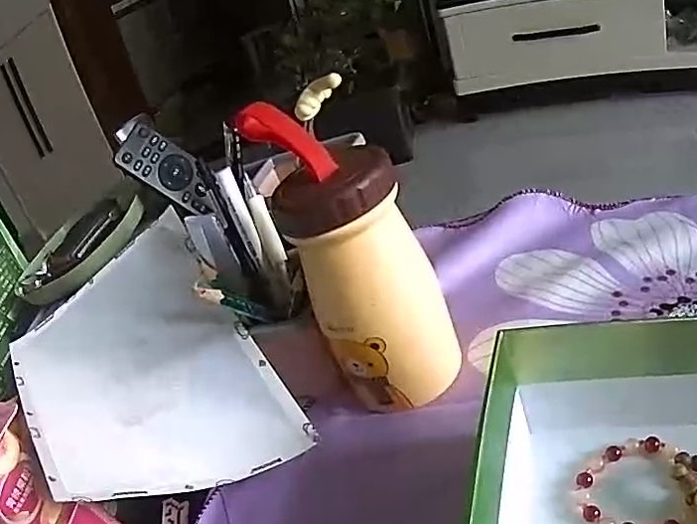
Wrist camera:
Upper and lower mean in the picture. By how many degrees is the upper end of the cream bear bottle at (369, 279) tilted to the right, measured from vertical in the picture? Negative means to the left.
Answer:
-18
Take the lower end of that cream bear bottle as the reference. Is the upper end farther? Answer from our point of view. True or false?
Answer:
false
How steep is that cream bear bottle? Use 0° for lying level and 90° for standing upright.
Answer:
83 deg
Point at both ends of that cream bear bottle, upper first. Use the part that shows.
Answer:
(331, 149) and (413, 408)
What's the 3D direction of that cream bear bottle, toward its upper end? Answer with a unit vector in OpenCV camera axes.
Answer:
[-0.30, -0.86, -0.42]
